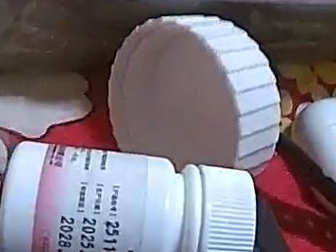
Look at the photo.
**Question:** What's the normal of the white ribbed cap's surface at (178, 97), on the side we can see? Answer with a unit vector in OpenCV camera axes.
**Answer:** [-0.71, 0.23, -0.66]

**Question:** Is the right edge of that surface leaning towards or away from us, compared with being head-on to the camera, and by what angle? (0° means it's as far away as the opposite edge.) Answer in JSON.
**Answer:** {"direction": "towards", "degrees": 46}

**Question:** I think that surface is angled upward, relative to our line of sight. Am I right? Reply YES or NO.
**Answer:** NO

